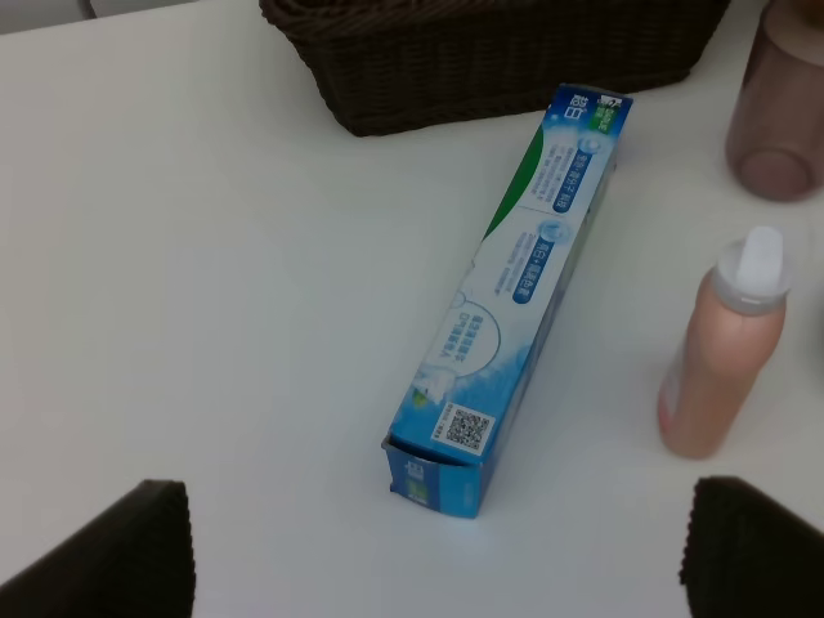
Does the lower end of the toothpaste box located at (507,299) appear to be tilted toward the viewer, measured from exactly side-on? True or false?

true

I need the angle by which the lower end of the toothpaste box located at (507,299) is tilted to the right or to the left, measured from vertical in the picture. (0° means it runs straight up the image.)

24 degrees to the left

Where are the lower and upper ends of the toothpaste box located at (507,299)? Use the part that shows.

(417,502) and (602,88)

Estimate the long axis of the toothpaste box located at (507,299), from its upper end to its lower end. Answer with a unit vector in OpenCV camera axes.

(-0.40, 0.75, -0.53)

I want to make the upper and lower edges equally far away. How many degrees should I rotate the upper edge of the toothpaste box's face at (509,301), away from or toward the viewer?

turn it 37 degrees toward the viewer

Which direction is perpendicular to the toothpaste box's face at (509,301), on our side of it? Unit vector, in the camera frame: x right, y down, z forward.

(-0.06, -0.59, -0.80)

